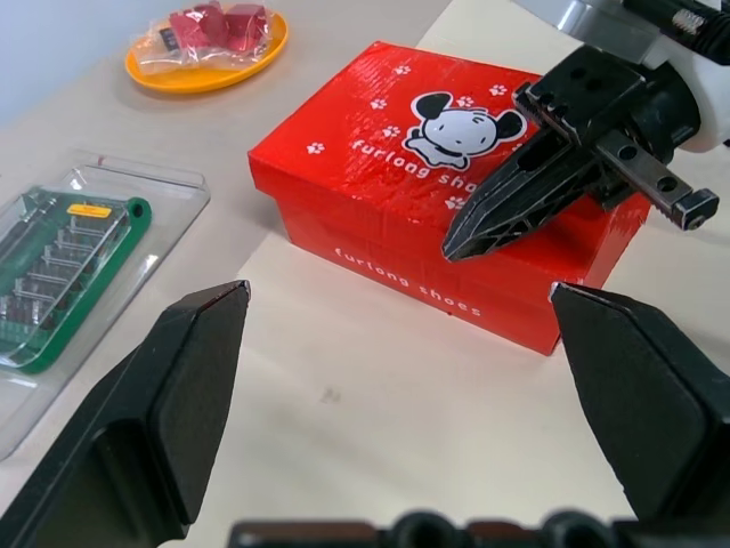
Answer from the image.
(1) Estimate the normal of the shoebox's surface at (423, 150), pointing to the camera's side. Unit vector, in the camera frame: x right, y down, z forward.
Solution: x=-0.15, y=-0.59, z=-0.79
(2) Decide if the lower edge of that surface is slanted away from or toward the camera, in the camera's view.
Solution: toward
